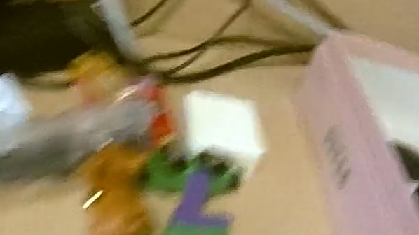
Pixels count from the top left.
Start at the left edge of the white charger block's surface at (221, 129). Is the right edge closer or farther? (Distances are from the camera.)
Farther.
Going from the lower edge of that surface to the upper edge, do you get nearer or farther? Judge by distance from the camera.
Farther.
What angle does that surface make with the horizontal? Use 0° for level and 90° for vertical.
0°.
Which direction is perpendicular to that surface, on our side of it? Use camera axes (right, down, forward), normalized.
[0.27, -0.76, -0.59]
